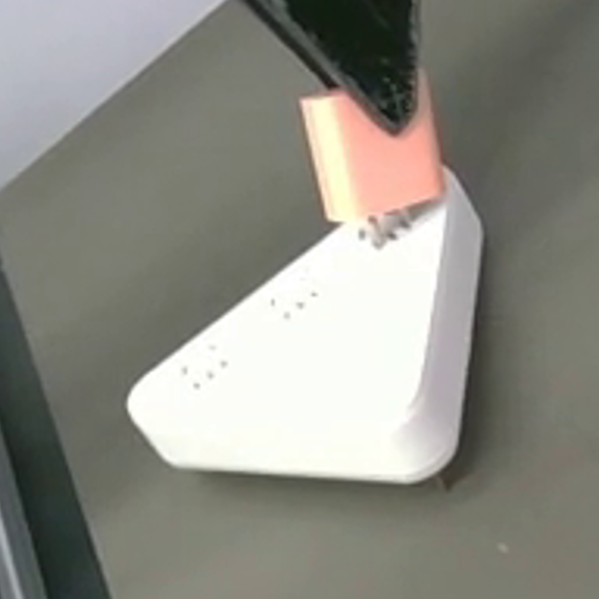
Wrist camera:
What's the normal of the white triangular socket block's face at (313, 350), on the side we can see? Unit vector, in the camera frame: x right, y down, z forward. x=-0.54, y=-0.56, z=-0.63
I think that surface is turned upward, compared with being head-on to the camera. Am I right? Yes
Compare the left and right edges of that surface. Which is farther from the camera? Left
